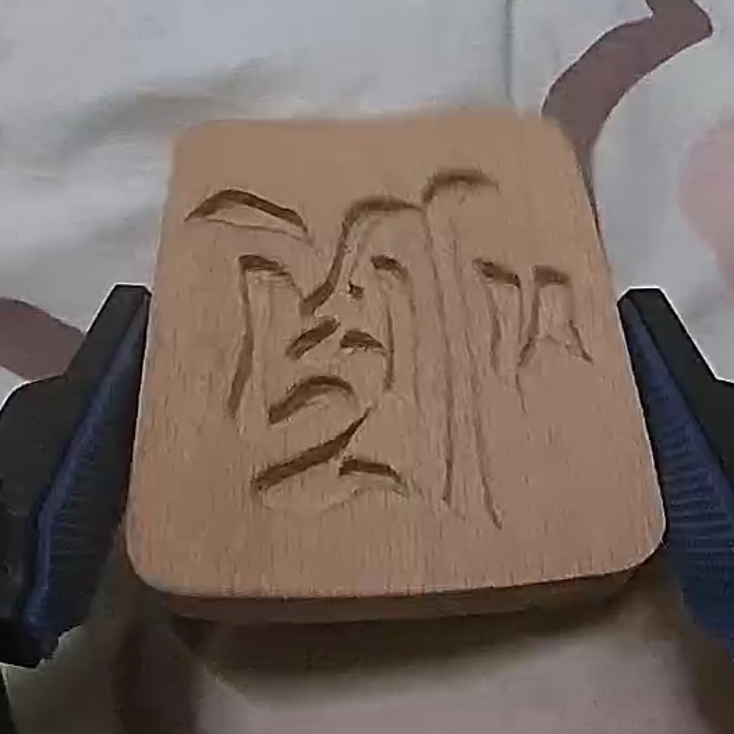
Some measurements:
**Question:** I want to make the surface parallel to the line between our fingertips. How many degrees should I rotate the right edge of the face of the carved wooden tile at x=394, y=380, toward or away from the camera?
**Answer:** turn it 1 degree away from the camera

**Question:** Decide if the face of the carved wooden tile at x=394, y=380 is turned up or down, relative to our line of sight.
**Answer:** up

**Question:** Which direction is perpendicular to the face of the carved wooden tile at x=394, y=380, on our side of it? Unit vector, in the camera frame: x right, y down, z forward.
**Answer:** x=-0.03, y=-0.40, z=-0.91

